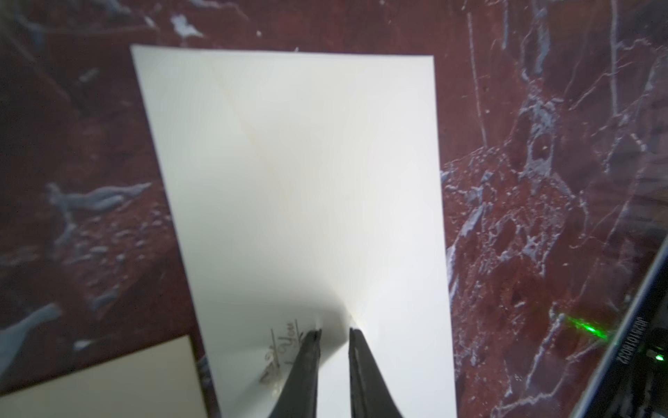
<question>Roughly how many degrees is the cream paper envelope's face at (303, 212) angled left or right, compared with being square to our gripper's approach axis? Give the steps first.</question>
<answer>Normal (right, down, forward): (0.37, 0.10, -0.92)
Fingers: (0.00, -0.45, 0.89)
Result: Right by 23°.</answer>
